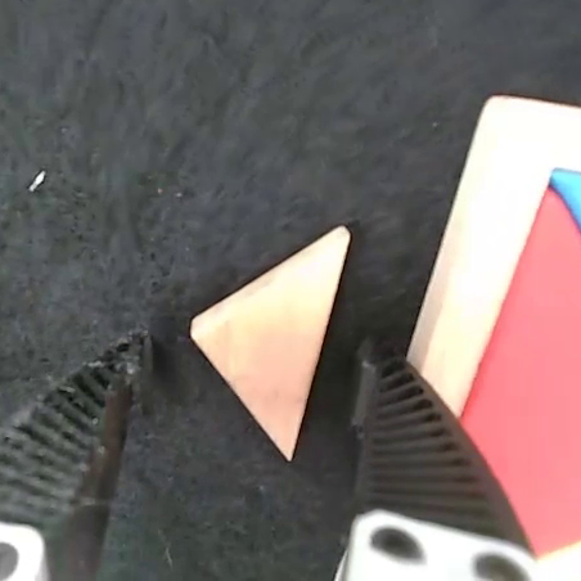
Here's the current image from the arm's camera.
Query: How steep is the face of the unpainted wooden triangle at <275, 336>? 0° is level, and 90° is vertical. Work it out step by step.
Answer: Normal (right, down, forward): x=0.04, y=0.37, z=-0.93
Up: x=0.06, y=0.38, z=-0.92
Result: 1 deg
